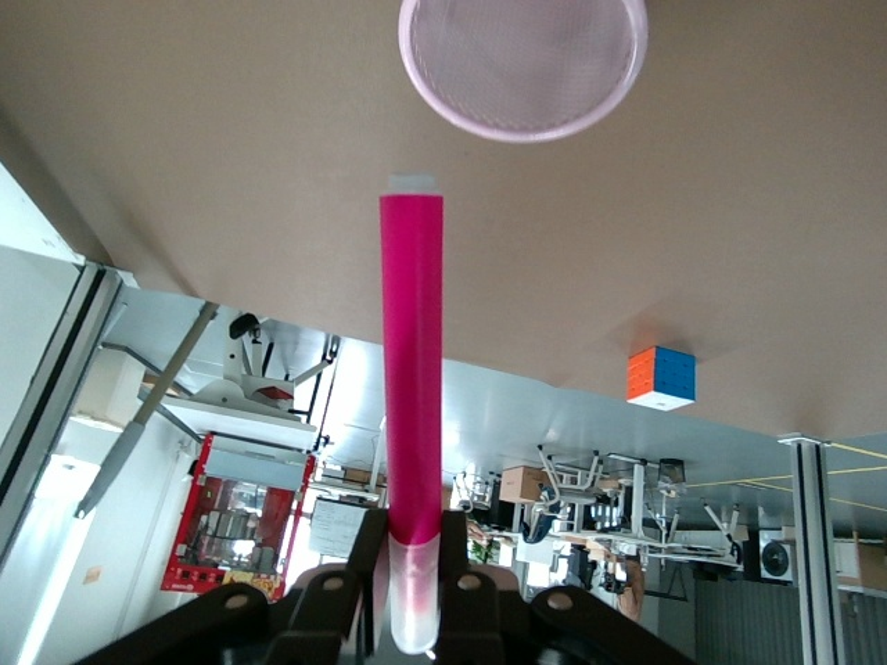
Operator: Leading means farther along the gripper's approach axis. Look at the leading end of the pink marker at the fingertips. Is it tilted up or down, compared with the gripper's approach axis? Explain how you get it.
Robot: Ends: lower (413, 653); upper (413, 193)
Axis, upper to lower (right, down, forward): [-0.02, 0.93, 0.38]
Fingers: [0.01, -0.08, 1.00]
Result: down
